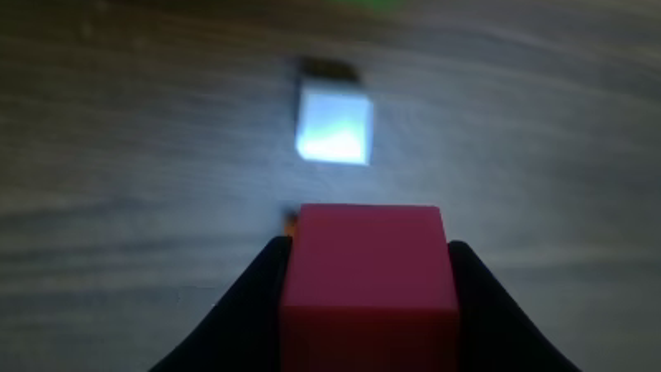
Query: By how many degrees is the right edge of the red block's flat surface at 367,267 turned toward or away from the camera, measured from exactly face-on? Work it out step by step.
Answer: Normal (right, down, forward): (0.01, -0.80, -0.60)
Result: 4 degrees away from the camera
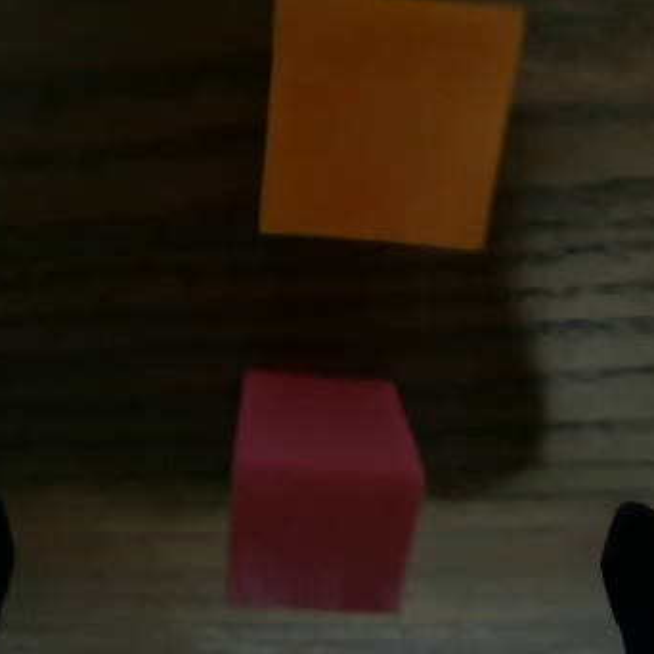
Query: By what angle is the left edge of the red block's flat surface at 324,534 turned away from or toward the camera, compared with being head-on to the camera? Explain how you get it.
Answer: Normal (right, down, forward): (0.05, 0.31, -0.95)
Result: 3 degrees toward the camera
